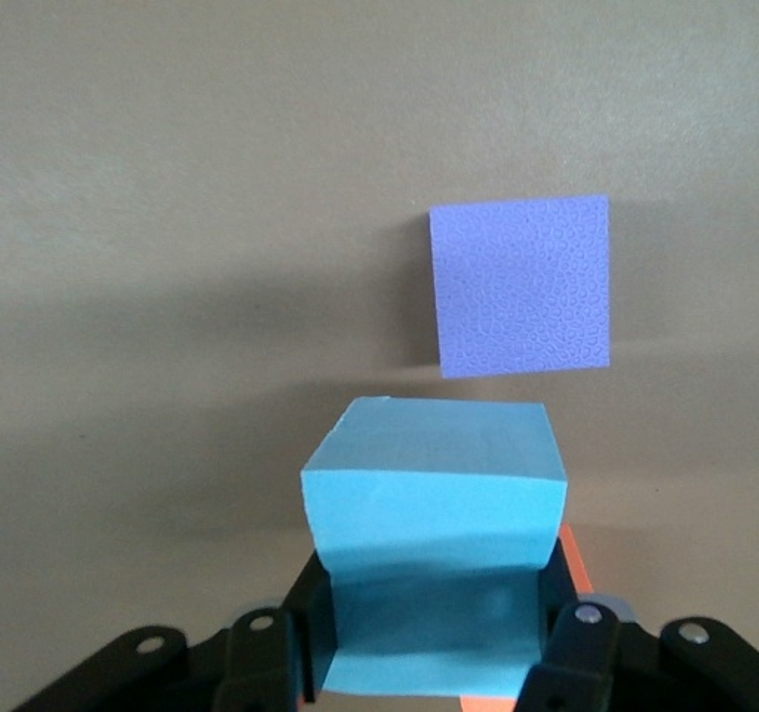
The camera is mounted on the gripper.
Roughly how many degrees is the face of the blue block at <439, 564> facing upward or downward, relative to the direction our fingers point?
down by 7 deg
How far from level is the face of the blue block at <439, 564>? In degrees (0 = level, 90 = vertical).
3 deg
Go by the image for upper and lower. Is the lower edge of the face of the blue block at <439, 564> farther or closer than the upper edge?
farther
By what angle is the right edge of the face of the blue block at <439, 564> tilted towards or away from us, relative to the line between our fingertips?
towards by 1 deg
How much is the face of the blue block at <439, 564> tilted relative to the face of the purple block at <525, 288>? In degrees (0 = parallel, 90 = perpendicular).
3 deg
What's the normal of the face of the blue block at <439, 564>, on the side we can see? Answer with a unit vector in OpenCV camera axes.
[-0.16, 0.24, -0.96]
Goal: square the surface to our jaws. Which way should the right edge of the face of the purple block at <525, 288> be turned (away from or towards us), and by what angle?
turn it towards us by 2 deg
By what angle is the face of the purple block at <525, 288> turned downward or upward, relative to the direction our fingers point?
down by 6 deg
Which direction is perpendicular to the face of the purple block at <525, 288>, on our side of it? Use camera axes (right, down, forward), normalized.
[-0.12, 0.21, -0.97]
